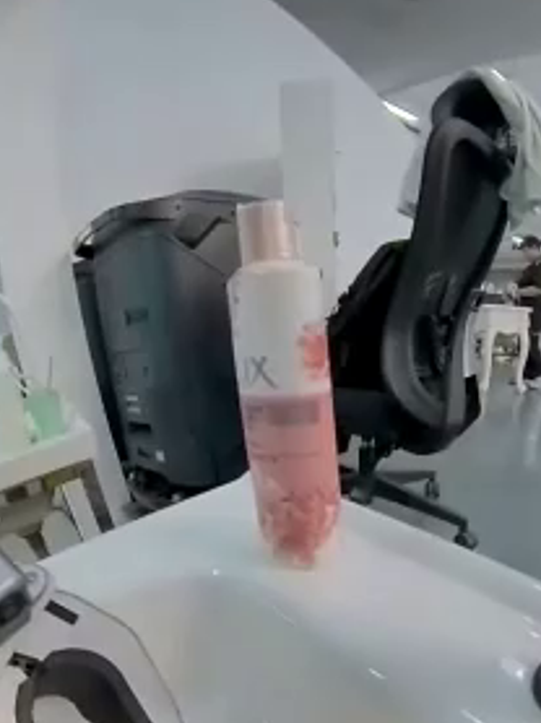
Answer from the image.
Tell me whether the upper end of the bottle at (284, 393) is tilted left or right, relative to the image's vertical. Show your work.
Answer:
Ends: upper (258, 202); lower (311, 565)
Result: left
